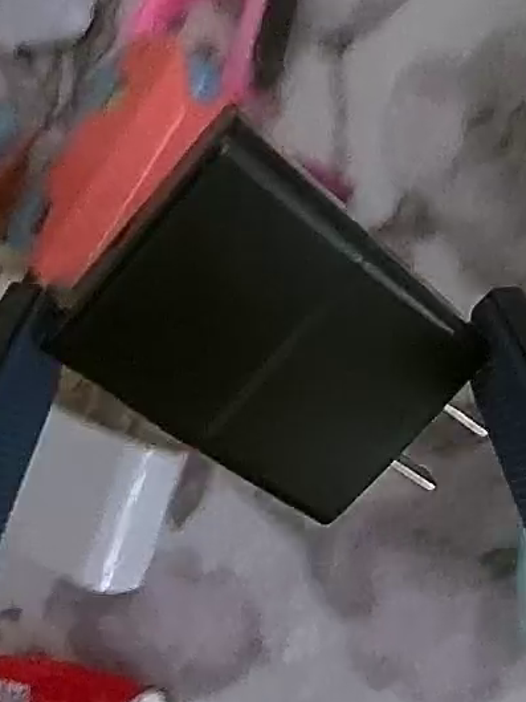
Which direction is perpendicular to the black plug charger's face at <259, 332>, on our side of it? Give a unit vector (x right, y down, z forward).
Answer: x=0.09, y=0.38, z=-0.92
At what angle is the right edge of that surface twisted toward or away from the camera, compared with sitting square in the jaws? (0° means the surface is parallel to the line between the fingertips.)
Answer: Away by 5 degrees.
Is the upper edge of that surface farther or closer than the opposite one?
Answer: Closer.
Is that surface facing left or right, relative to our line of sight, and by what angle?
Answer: Right by 5 degrees.
